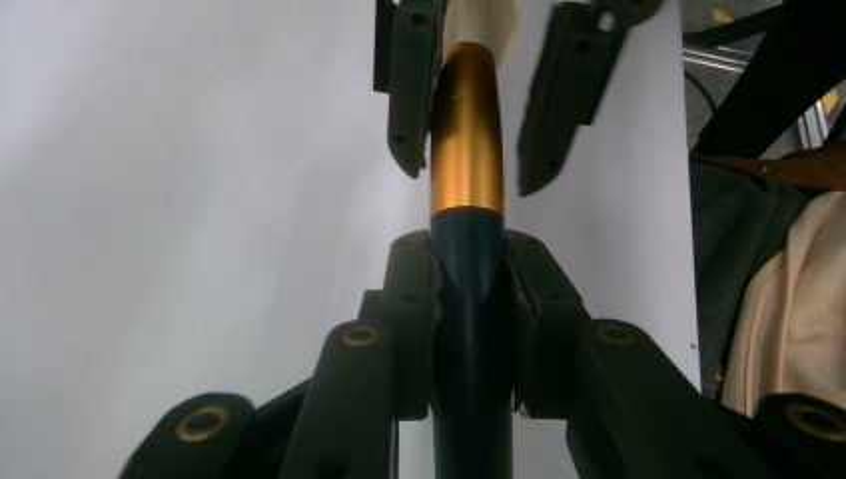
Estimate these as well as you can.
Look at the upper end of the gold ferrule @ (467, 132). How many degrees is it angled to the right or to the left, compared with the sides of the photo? 0 degrees
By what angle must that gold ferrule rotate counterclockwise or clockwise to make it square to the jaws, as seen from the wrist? turn it CCW by 3 degrees
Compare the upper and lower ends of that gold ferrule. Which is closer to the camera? lower
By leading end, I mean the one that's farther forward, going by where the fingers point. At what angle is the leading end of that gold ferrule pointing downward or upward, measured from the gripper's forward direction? up by 53 degrees
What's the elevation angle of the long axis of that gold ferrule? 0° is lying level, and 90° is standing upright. 3 degrees
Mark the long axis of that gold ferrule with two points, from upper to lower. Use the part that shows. (467, 43) and (467, 213)
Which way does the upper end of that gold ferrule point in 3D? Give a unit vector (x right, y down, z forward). (0.04, -0.94, 0.33)
